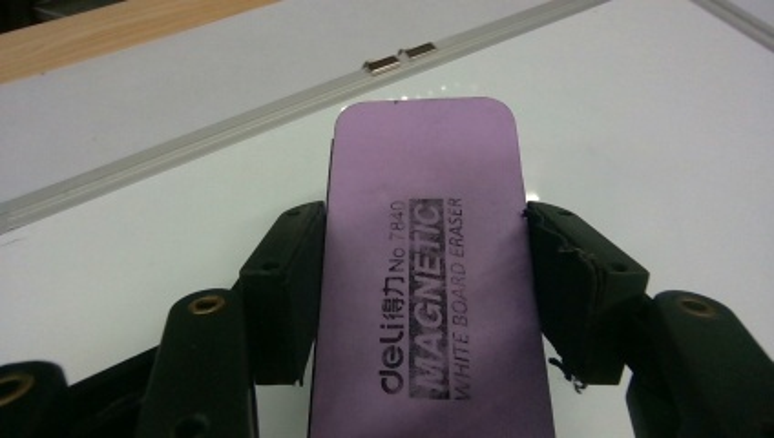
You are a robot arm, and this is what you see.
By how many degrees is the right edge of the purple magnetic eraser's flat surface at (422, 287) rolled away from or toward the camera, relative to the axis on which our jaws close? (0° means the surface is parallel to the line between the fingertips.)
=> toward the camera by 1°
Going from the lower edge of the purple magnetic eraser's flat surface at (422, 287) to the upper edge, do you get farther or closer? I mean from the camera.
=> farther
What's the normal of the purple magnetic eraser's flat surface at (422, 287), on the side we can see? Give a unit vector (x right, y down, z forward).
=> [-0.02, -0.42, -0.91]
